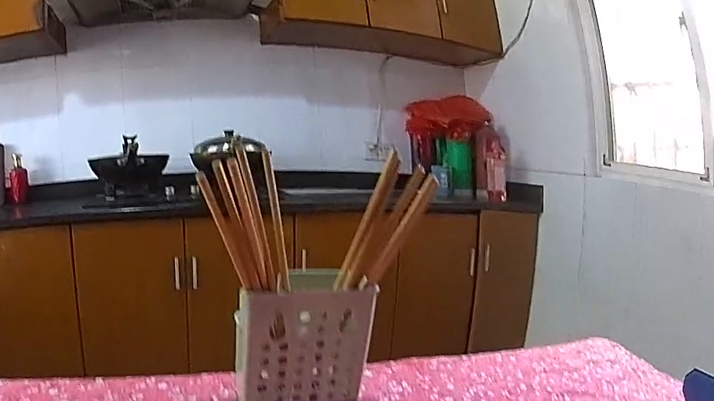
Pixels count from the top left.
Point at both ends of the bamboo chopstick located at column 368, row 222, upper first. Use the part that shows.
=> column 398, row 152 and column 336, row 290
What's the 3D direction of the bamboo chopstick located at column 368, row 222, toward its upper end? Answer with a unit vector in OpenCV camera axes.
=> x=0.39, y=-0.87, z=-0.31
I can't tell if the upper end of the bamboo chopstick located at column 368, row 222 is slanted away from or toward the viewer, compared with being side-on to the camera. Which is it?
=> toward
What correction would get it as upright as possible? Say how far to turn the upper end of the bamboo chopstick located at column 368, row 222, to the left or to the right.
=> turn it left by 22°
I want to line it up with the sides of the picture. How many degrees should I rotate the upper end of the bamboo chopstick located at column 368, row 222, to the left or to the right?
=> turn it left by 24°
